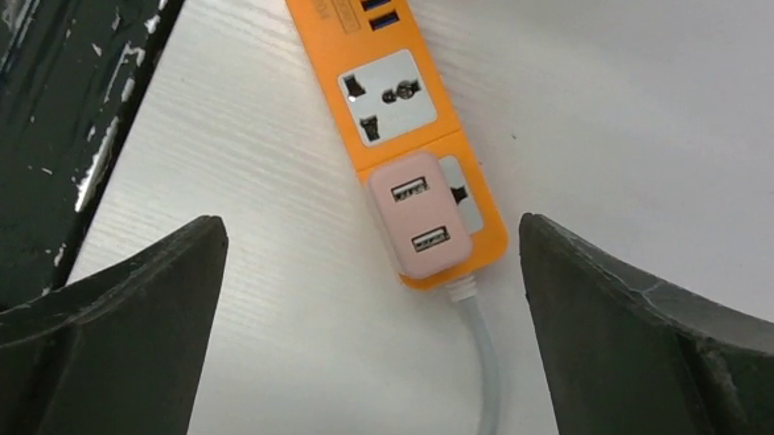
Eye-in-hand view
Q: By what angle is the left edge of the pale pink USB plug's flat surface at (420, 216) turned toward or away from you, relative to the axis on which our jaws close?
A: 2 degrees toward me
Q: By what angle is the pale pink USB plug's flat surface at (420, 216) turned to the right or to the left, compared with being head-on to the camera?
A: 7 degrees to the right
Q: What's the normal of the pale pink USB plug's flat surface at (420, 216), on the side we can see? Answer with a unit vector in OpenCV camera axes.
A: x=0.06, y=-0.02, z=-1.00
